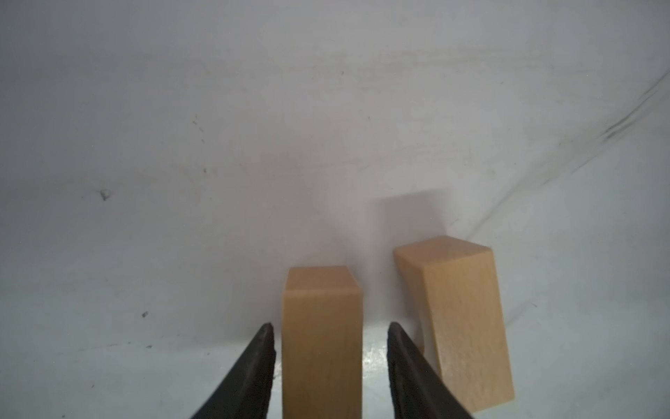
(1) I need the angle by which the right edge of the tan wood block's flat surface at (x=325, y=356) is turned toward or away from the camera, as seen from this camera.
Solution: away by 6°
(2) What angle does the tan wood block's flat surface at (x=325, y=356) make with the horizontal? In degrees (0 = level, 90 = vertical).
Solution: 4°
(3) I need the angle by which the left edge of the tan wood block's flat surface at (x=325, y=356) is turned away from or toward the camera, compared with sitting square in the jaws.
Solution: toward by 6°
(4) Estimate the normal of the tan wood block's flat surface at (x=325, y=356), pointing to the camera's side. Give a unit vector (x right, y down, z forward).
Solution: (0.13, -0.01, -0.99)
